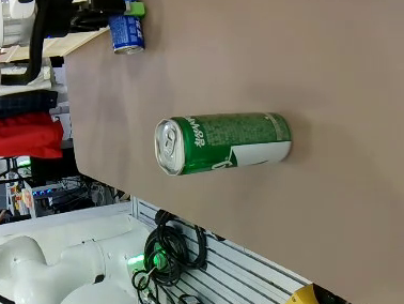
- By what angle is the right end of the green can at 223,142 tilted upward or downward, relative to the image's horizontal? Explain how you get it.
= Ends: right 290,137; left 155,149
Result: Upward by 5 deg.
